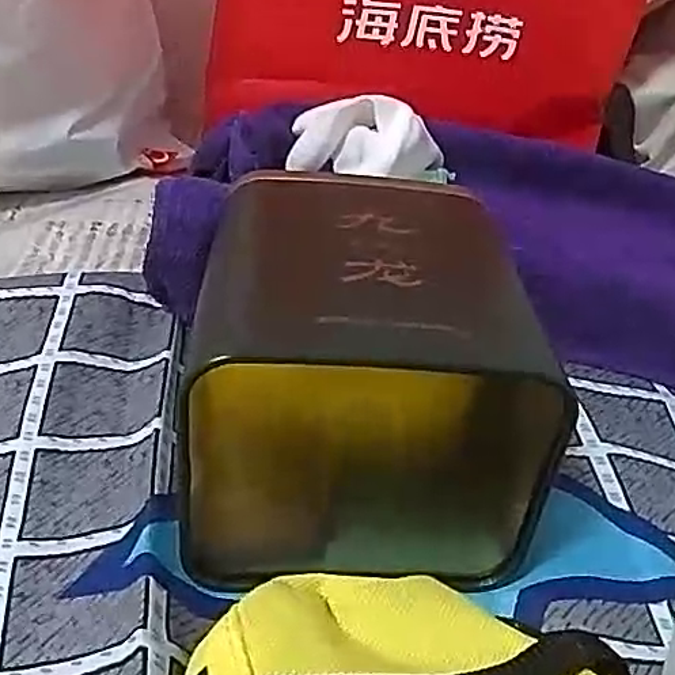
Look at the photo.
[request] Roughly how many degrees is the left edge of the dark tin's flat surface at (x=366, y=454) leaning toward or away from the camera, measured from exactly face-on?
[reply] 5 degrees toward the camera
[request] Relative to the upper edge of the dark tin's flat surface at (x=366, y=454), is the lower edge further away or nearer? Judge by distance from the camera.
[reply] Further away
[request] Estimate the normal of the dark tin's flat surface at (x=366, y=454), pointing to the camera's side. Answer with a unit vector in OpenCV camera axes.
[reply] x=0.04, y=0.48, z=-0.88
